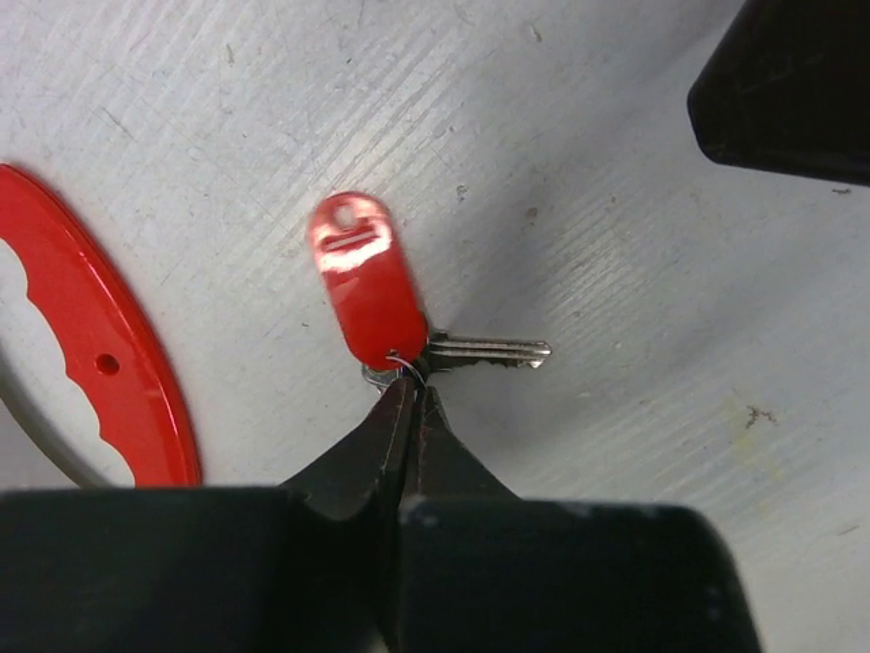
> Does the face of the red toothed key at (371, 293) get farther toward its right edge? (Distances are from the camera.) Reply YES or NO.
NO
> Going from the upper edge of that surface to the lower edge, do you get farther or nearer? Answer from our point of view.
Farther
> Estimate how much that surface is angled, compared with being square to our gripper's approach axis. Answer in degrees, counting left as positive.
8
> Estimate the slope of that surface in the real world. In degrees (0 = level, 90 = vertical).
4°
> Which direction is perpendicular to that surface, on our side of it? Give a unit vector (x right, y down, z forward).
[-0.12, 0.30, -0.94]
